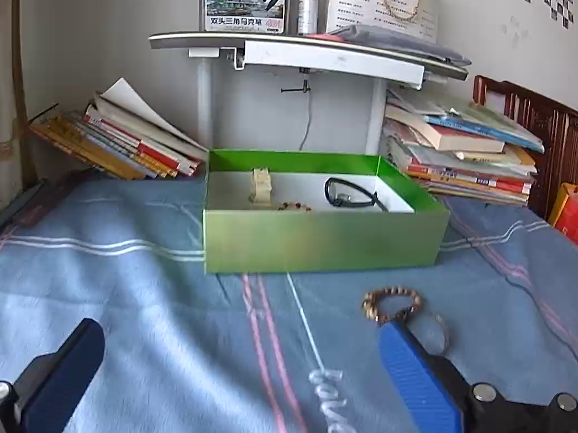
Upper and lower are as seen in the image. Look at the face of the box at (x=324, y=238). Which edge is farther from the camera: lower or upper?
The lower edge

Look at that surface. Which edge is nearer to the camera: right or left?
The left edge

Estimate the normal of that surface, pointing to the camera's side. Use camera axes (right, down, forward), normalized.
[0.18, 0.48, -0.86]

